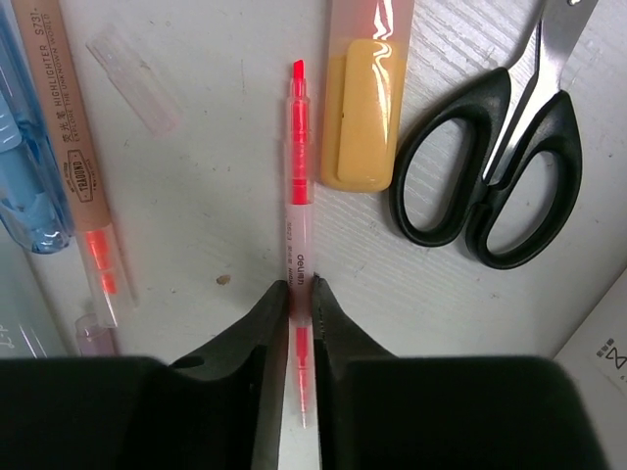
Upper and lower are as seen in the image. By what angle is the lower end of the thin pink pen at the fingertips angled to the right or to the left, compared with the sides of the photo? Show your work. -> Ends: lower (303,426); upper (297,61)
Result: 1 degree right
